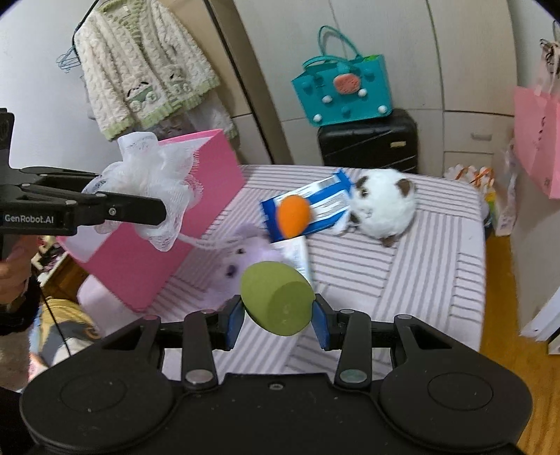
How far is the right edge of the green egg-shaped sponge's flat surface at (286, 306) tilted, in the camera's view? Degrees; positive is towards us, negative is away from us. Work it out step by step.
Normal (right, down, forward): (0.33, 0.01, -0.94)
Result: -22
